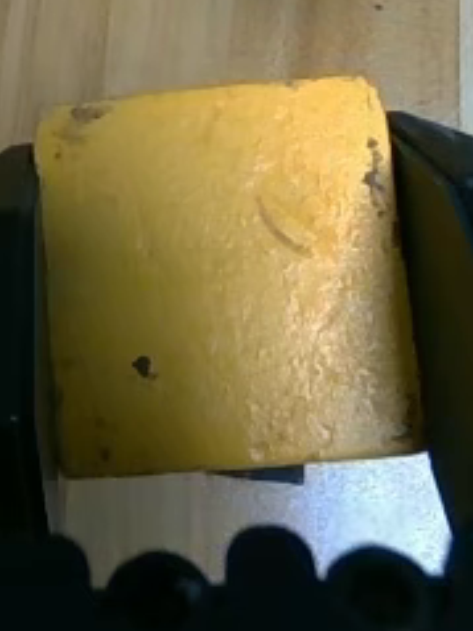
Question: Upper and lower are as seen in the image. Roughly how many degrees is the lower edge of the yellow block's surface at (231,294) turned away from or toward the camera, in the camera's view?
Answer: 2 degrees toward

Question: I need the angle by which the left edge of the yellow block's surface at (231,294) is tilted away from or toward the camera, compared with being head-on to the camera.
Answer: 1 degree toward

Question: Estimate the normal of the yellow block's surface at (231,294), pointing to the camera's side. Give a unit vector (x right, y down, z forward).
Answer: [0.03, -0.02, -1.00]

